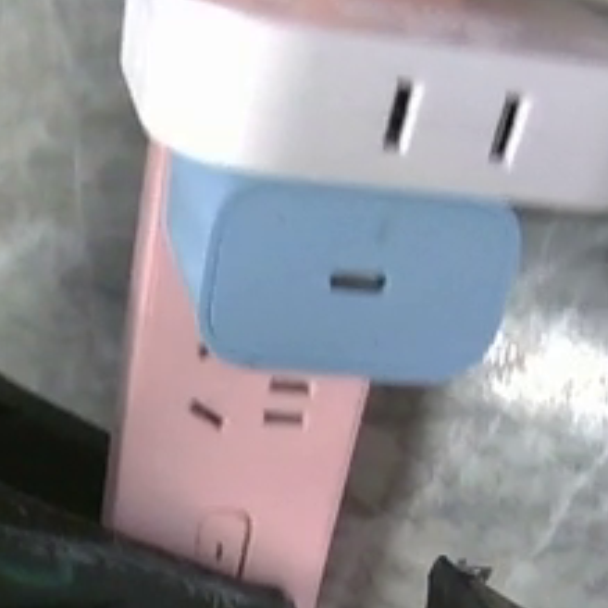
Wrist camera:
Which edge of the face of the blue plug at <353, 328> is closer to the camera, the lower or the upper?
Upper
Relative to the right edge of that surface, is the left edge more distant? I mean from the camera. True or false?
False
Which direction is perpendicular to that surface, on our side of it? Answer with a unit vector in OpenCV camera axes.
(0.18, 0.41, -0.90)
